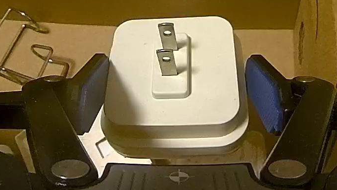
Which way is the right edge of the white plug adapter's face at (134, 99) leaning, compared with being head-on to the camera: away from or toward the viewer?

toward

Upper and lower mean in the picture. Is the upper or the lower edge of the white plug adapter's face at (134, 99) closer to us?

lower

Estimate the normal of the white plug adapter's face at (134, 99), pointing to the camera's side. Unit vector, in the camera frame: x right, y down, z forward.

x=-0.10, y=-0.53, z=-0.84

